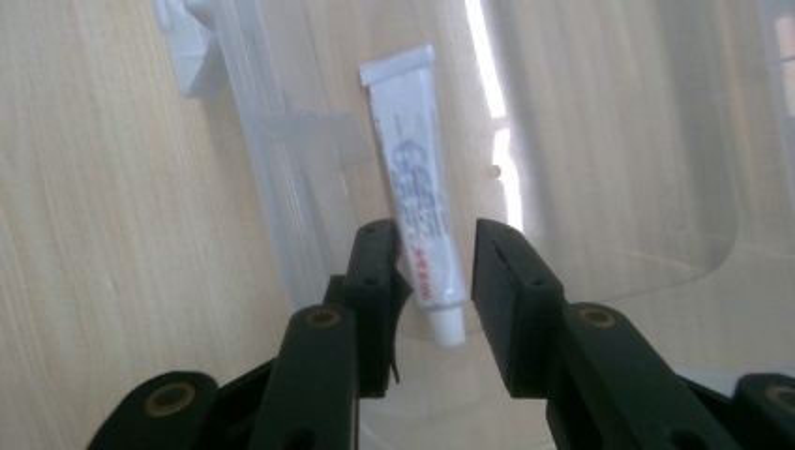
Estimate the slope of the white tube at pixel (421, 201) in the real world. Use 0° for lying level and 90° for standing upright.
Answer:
3°.
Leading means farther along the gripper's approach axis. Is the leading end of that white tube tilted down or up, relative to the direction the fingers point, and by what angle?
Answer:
Up by 73°.
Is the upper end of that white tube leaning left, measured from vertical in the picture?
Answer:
Yes.
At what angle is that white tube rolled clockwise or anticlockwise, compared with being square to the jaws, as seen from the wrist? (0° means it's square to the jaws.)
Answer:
Anticlockwise by 12°.
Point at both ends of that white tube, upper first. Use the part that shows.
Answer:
(392, 52) and (449, 345)
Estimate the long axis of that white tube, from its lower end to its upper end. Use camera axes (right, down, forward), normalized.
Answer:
(-0.19, -0.98, -0.02)
